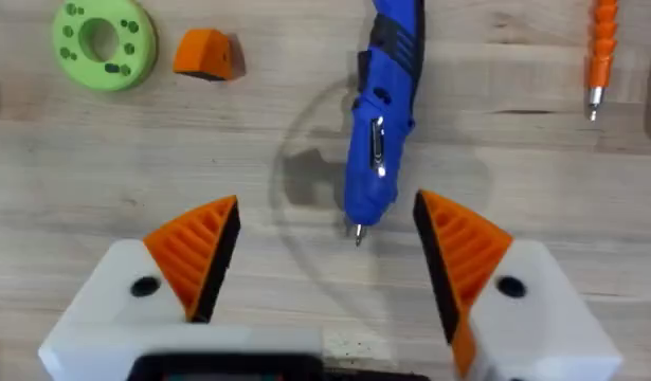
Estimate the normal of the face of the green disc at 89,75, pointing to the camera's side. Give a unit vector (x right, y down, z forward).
[-0.05, 0.20, -0.98]
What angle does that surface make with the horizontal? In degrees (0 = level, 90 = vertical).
0°
